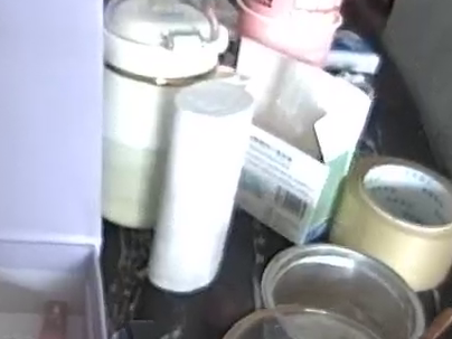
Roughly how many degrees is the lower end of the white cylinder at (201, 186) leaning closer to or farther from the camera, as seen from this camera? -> farther by 34°
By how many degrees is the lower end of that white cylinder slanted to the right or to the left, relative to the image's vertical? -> left by 10°
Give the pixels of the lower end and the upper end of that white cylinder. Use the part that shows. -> (181, 294) and (219, 77)
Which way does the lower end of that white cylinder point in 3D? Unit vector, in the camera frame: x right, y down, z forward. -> (-0.16, 0.84, 0.52)
